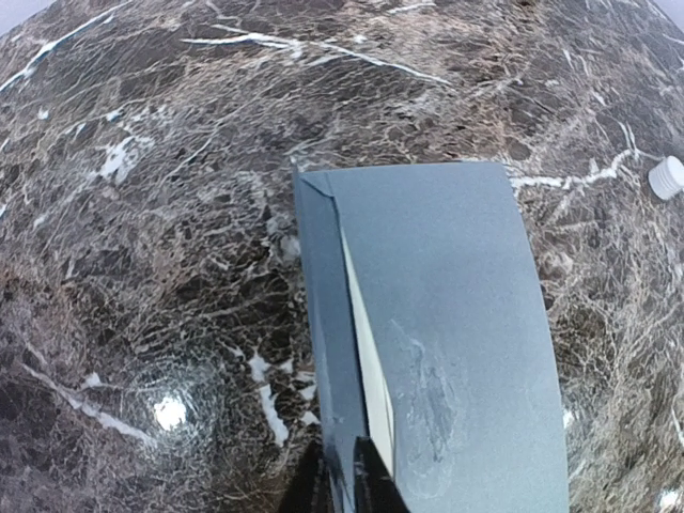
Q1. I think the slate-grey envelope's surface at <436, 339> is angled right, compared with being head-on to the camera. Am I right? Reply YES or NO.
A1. YES

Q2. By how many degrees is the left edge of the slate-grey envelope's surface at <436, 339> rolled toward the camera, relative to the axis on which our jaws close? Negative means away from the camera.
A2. 5

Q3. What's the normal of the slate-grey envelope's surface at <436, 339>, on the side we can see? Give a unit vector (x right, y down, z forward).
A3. (0.09, -0.30, -0.95)

